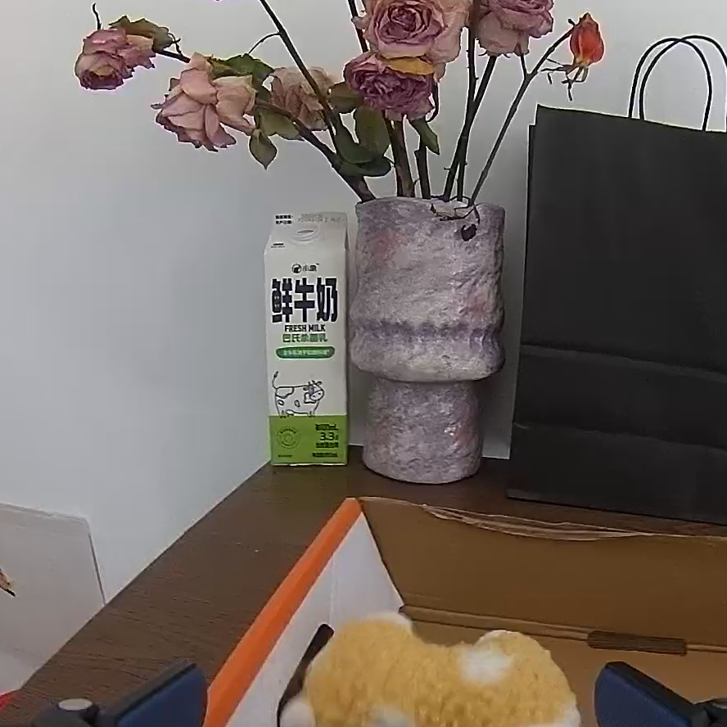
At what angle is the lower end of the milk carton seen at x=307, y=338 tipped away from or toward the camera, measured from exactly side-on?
7° away from the camera
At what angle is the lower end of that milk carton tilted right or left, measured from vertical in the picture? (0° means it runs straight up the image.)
0°
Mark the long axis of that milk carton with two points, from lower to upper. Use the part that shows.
x=307, y=466 and x=309, y=210
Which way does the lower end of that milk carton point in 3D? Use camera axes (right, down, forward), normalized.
[-0.02, 0.99, 0.16]
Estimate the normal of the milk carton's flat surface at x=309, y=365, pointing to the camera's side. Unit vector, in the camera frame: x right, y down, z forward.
[-0.04, 0.17, -0.99]
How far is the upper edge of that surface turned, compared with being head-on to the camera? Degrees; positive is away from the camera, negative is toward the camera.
-10
